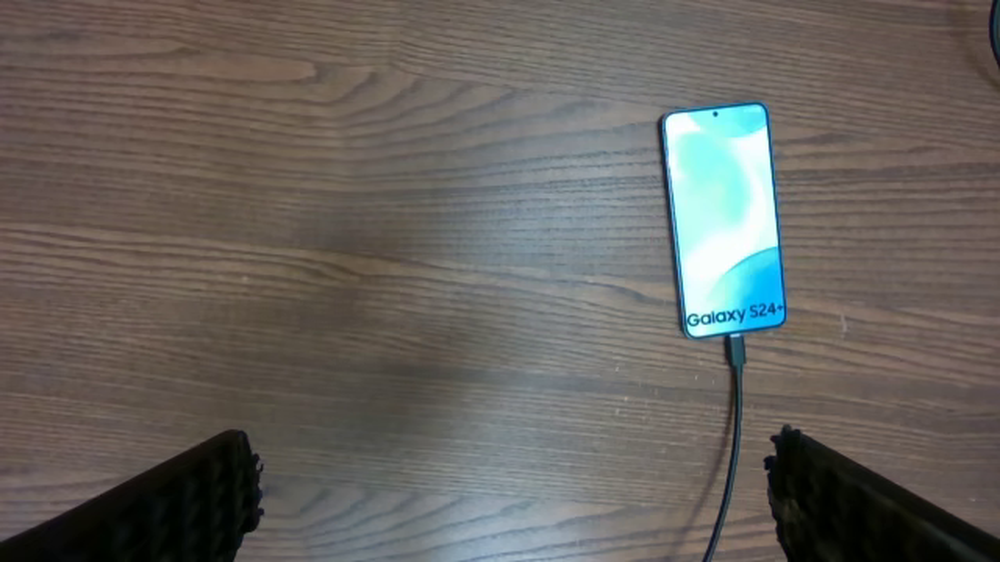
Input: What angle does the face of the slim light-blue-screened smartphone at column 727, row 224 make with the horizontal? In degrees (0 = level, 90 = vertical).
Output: 1°
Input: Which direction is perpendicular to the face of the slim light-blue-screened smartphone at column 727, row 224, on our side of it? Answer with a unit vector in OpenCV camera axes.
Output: [0.06, 0.07, -1.00]
